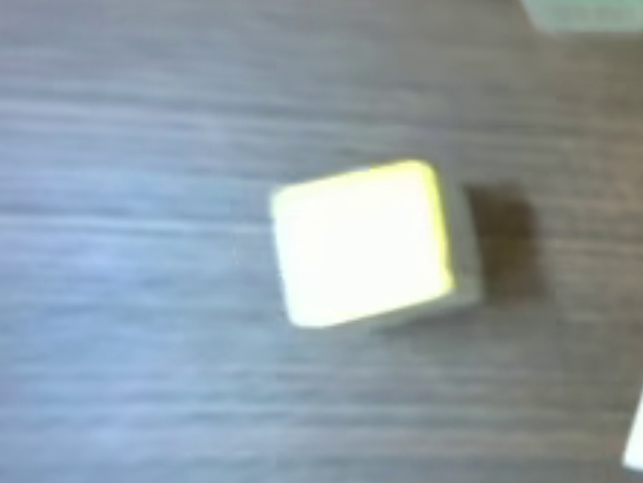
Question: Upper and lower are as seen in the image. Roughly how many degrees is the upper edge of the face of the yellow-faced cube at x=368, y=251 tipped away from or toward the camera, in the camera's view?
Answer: away by 5°

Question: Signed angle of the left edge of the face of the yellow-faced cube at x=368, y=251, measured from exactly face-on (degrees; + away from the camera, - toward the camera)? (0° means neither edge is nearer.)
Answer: 20

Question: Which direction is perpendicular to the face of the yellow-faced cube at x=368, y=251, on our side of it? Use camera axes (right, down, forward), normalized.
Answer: x=-0.37, y=-0.10, z=-0.92

